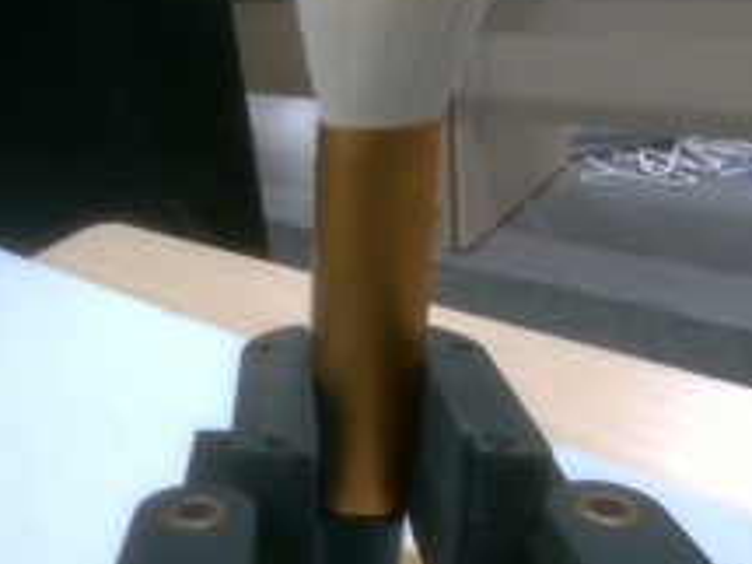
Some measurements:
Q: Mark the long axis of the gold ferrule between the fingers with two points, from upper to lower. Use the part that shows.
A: x=380, y=122 and x=358, y=514
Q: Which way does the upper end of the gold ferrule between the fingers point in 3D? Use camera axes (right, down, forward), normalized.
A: [0.05, -0.98, -0.20]
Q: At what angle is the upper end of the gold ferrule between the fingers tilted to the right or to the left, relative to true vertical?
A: To the right by 9 degrees
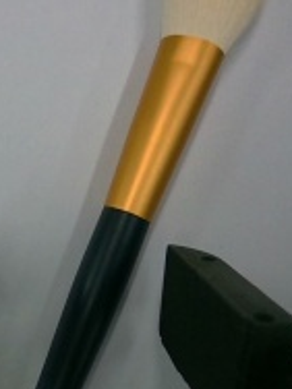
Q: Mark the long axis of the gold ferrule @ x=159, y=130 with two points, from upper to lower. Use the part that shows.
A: x=197, y=38 and x=125, y=212
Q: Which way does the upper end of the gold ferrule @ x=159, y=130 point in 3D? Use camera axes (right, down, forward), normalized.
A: [0.36, -0.92, 0.18]
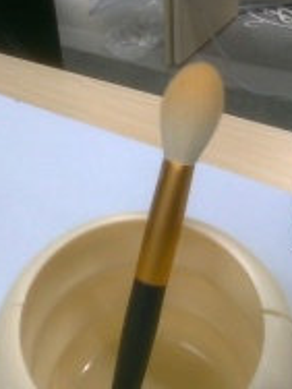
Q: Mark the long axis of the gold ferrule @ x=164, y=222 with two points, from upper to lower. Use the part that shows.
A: x=180, y=163 and x=148, y=284
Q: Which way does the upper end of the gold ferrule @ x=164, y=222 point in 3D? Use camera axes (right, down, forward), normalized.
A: [0.24, -0.94, -0.23]
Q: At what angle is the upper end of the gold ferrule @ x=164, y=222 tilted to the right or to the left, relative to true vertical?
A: To the right by 17 degrees
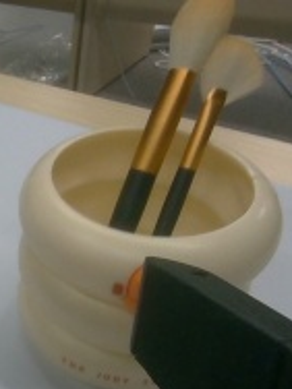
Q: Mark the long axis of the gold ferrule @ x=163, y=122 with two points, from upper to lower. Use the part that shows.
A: x=185, y=68 and x=142, y=171
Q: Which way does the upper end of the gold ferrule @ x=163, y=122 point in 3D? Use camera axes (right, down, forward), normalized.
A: [0.34, -0.94, 0.02]
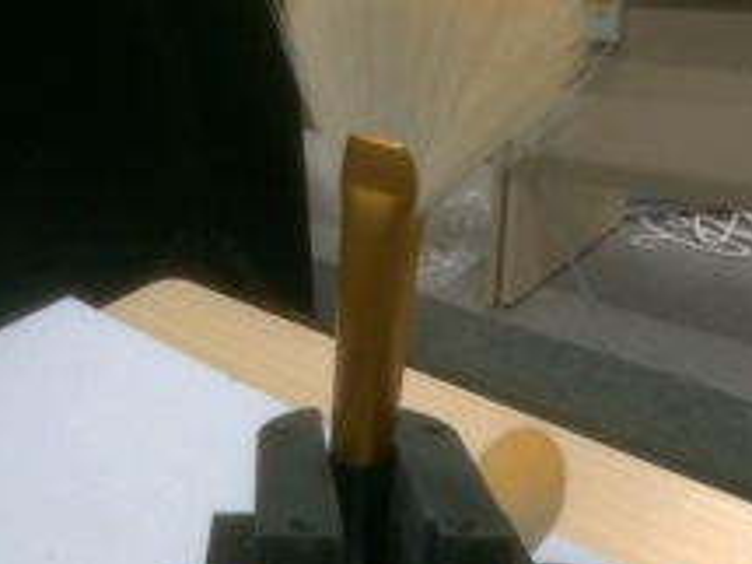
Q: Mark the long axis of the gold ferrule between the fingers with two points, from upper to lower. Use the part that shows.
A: x=389, y=139 and x=365, y=465
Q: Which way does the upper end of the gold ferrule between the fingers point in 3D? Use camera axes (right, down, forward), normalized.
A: [0.06, -0.95, -0.30]
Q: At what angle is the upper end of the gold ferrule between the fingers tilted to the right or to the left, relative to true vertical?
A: To the right by 3 degrees
